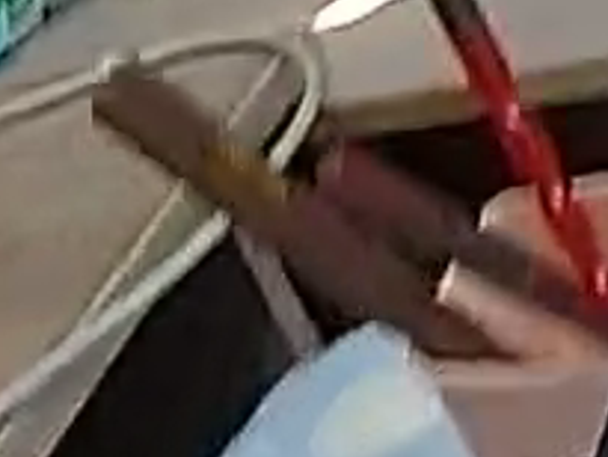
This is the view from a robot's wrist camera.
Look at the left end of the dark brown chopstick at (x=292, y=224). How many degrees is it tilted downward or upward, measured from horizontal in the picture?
Up by 37°
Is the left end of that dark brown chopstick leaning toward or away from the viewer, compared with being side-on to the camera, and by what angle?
Toward by 16°
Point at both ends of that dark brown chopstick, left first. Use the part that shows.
(x=98, y=76) and (x=490, y=367)
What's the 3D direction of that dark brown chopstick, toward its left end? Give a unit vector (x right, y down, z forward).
x=-0.78, y=-0.56, z=-0.28
